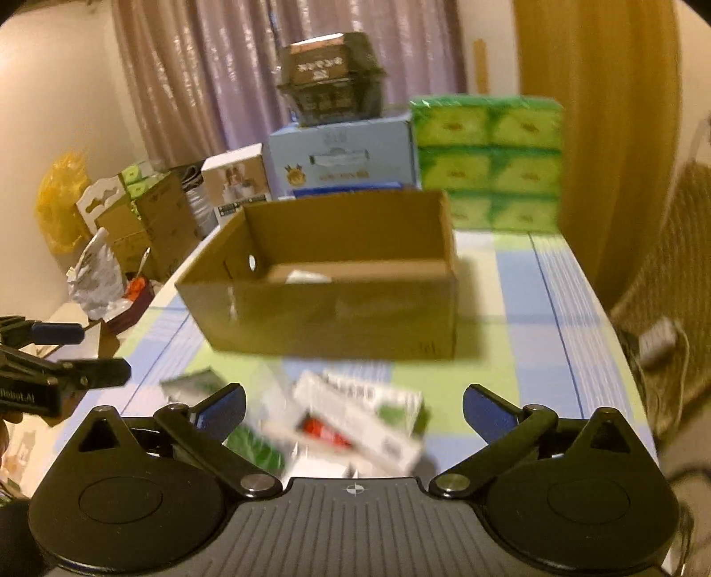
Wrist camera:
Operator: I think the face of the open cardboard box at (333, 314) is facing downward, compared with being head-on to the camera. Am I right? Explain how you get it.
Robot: Normal (right, down, forward): x=-0.16, y=0.64, z=-0.75
Result: Yes
